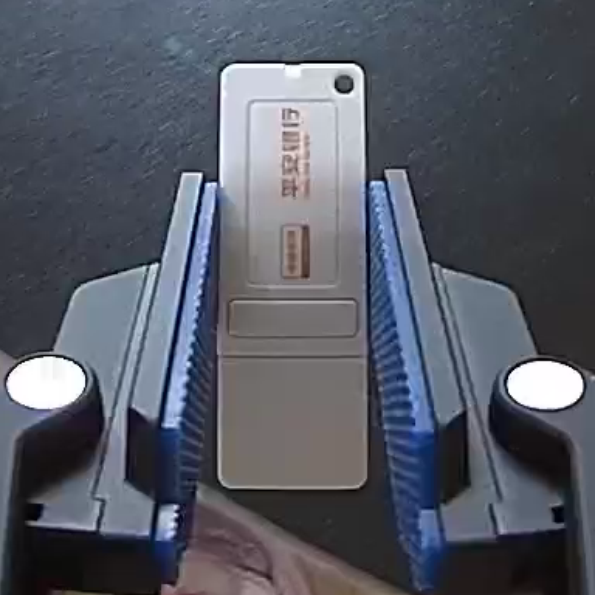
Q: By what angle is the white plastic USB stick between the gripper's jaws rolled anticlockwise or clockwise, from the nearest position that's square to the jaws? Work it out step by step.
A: Ends: upper (294,62); lower (291,490)
Axis, lower to upper (right, down, forward): [0.01, -1.00, -0.02]
Fingers: [-0.01, -0.57, 0.82]
Result: 0 deg.
